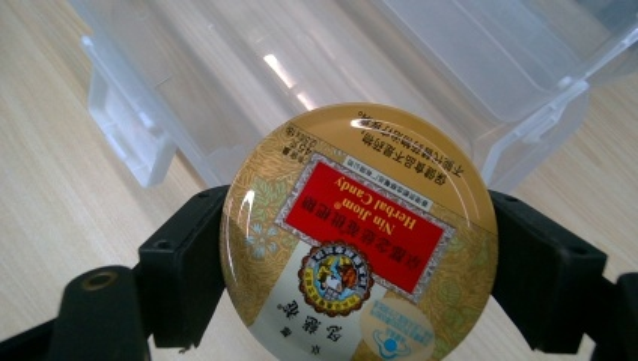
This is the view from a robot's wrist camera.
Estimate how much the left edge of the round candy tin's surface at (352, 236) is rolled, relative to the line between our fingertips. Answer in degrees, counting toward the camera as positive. -2
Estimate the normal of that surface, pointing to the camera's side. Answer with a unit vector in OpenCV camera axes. (-0.02, -0.08, -1.00)
